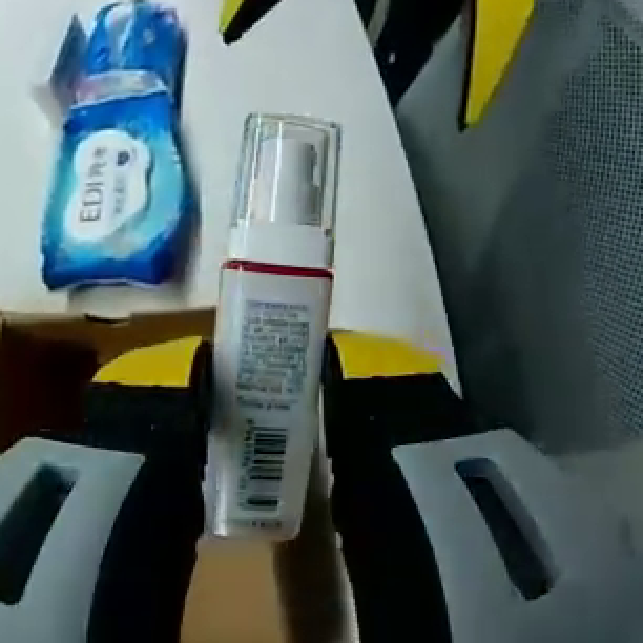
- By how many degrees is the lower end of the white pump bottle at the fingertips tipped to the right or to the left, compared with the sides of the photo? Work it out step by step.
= Ends: lower (246, 540); upper (296, 116)
Result: left by 7°
